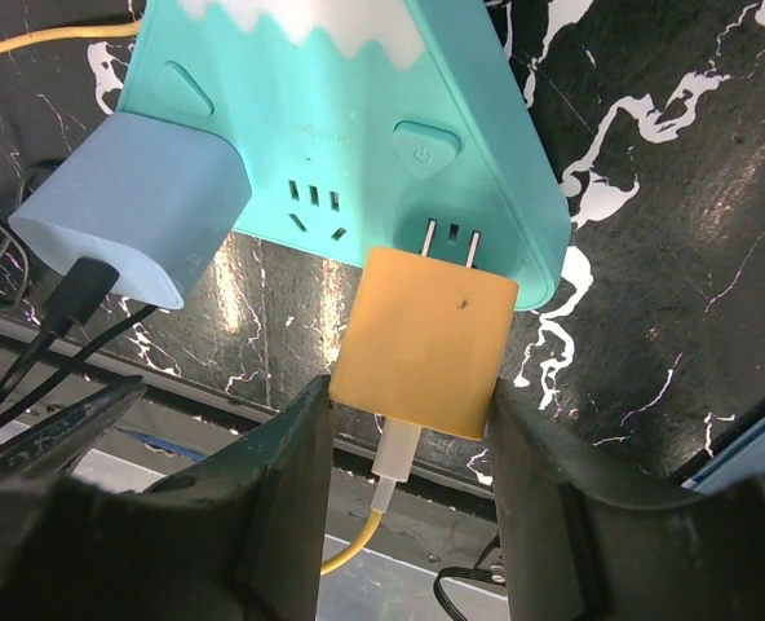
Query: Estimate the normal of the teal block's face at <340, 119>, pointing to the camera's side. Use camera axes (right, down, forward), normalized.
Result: [-0.29, 0.82, -0.49]
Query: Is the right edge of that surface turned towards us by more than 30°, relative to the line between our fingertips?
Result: no
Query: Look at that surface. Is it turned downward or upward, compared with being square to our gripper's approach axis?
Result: down
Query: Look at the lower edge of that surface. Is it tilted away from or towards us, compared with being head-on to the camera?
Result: away
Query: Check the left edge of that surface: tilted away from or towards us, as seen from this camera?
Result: away
